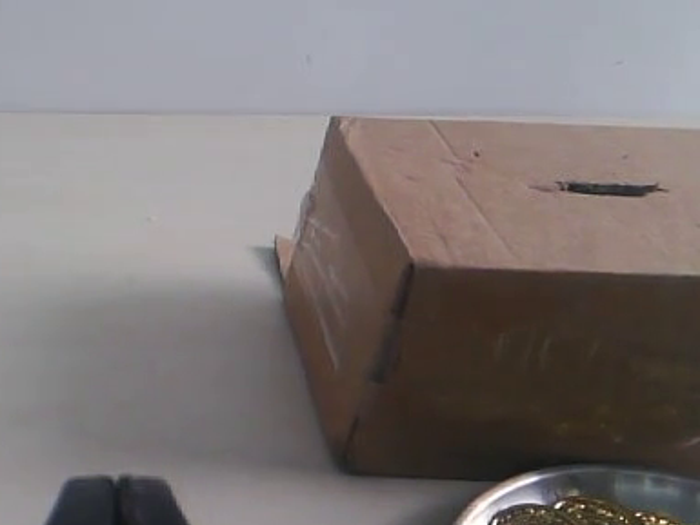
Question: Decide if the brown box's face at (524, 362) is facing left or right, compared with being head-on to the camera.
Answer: Right.

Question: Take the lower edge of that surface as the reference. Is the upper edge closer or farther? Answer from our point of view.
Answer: Closer.

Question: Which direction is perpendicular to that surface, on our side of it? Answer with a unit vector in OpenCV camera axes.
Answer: x=0.24, y=0.53, z=-0.81

